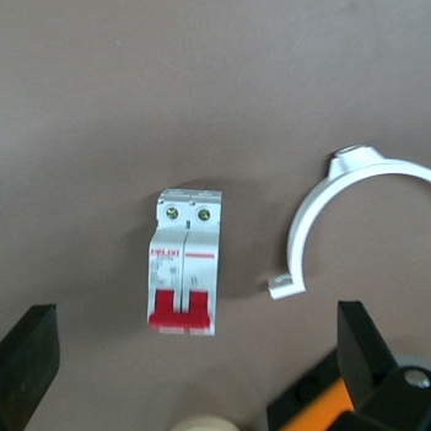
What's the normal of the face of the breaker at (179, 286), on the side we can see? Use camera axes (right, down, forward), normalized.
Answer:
x=0.03, y=0.02, z=-1.00
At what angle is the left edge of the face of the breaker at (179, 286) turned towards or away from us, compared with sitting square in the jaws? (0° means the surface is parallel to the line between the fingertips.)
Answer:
3° towards.
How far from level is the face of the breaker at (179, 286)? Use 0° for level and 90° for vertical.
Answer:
15°.
